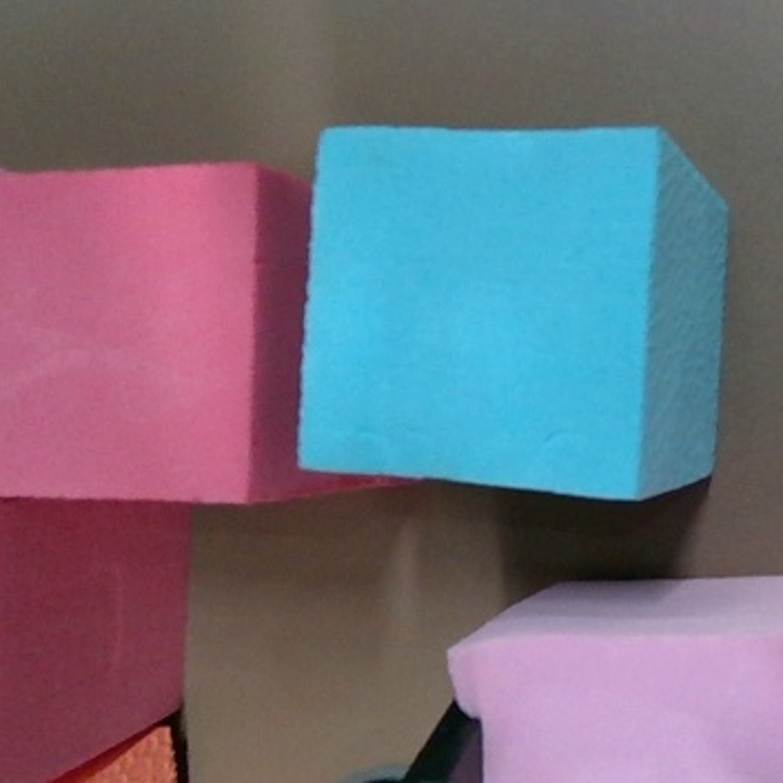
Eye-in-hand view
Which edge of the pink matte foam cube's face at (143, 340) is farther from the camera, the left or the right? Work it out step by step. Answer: Normal (right, down, forward): x=-0.50, y=-0.03, z=-0.86
Result: The left edge.
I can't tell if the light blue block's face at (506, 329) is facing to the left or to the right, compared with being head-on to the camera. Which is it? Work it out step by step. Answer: Normal (right, down, forward): x=-0.52, y=-0.05, z=-0.85
Result: To the left.
